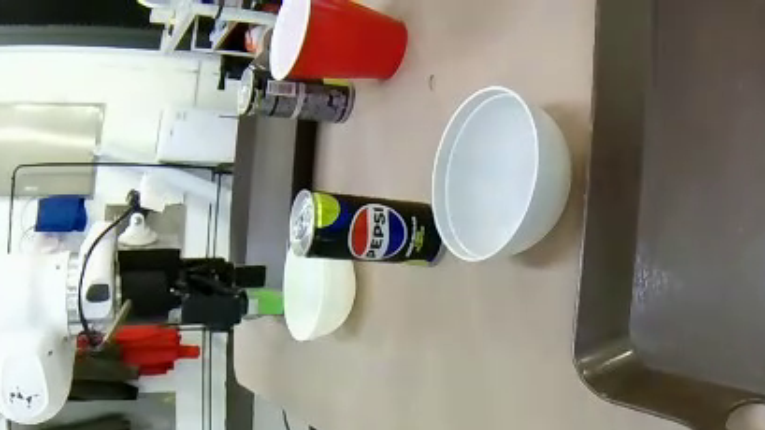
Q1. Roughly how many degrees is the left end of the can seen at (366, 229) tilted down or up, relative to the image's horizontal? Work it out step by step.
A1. Ends: left (289, 222); right (443, 238)
Result: 6 degrees up.

